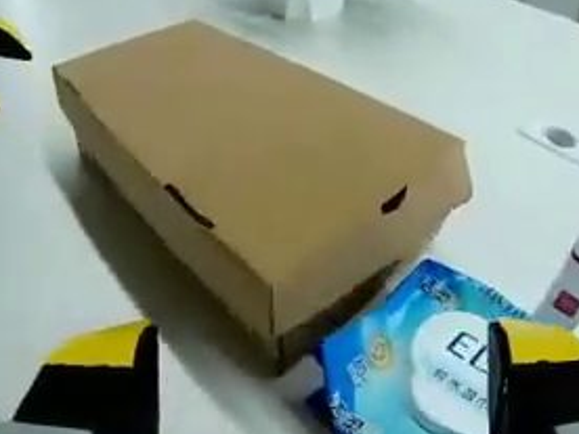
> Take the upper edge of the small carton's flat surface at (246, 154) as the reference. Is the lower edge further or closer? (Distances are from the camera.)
closer
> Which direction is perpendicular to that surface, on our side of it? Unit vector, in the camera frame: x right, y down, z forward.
x=0.00, y=-0.71, z=-0.70
